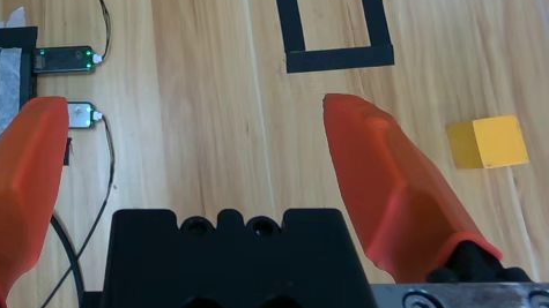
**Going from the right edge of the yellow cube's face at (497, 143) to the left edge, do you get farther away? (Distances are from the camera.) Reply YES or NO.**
NO

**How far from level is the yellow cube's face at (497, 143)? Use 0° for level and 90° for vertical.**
2 degrees.

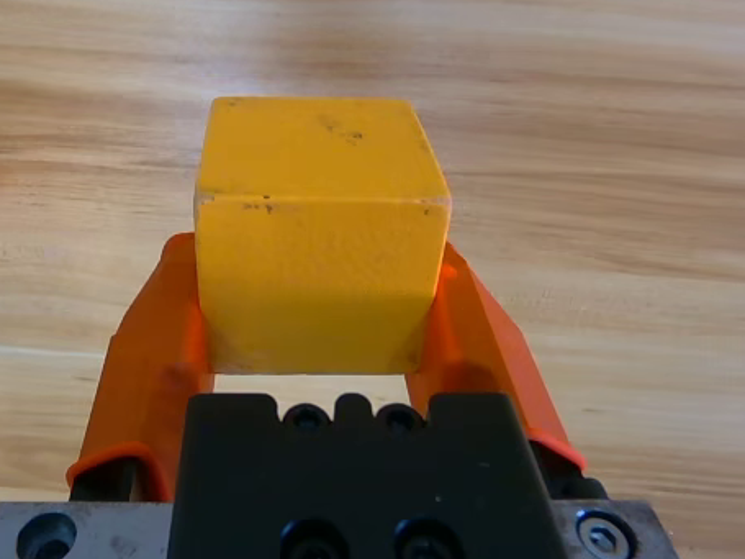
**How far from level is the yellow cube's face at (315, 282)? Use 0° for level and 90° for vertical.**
8 degrees.

